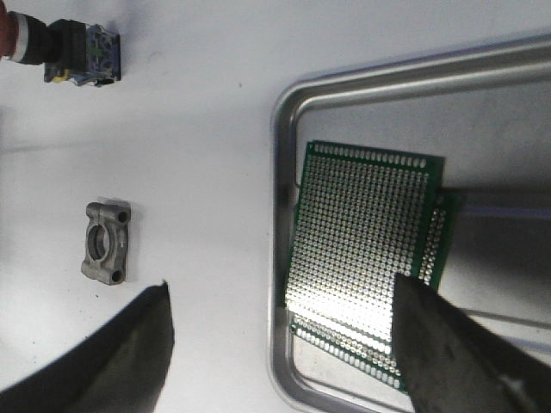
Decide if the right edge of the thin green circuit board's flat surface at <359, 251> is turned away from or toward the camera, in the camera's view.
toward the camera

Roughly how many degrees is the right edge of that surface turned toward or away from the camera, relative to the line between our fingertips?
37° toward the camera

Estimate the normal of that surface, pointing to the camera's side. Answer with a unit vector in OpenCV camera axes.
(-0.61, 0.01, -0.80)

